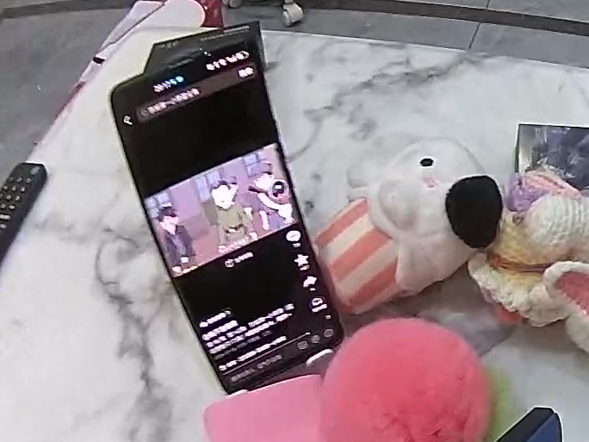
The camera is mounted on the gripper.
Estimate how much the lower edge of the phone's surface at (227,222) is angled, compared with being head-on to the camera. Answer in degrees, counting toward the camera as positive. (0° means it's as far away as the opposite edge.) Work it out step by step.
Normal (right, down, forward): (0.15, 0.30, -0.94)
Result: -17
